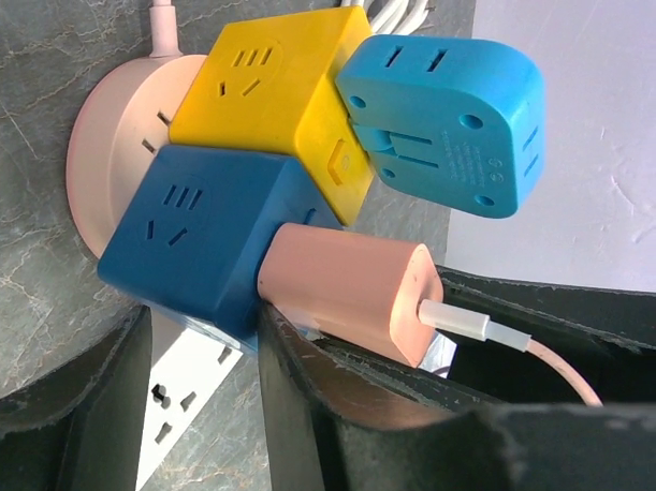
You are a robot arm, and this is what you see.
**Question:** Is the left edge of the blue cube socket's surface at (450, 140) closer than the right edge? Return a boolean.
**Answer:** false

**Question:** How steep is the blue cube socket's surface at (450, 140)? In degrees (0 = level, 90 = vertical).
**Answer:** 81 degrees

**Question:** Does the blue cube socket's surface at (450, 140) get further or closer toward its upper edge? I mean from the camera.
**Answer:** closer

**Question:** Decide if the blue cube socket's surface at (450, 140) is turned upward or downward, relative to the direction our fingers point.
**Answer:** downward

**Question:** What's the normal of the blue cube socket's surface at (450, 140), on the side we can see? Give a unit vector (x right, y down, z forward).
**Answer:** (-0.53, 0.79, -0.32)

